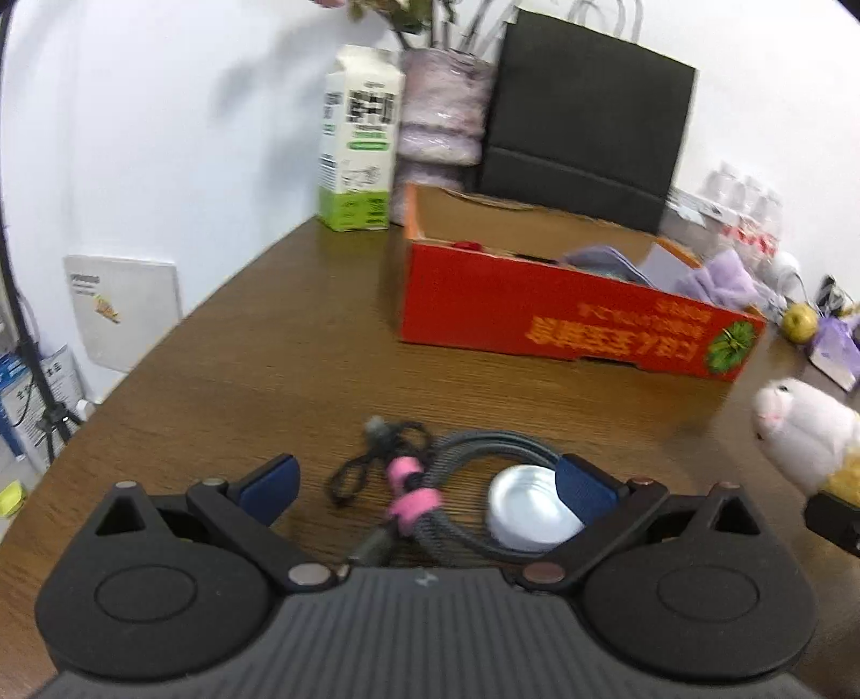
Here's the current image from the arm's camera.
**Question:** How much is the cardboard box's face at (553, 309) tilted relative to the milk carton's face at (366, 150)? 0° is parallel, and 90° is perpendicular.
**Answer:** 29 degrees

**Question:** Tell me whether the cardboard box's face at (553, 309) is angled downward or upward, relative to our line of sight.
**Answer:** down

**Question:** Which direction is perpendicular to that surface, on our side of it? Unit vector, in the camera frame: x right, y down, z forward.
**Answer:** (0.03, 0.59, -0.80)

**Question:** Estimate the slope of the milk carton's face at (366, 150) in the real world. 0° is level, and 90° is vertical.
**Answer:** 89 degrees

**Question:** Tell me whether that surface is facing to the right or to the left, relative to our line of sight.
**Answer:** right

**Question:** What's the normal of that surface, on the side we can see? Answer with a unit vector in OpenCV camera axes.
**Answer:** (0.51, 0.51, -0.69)

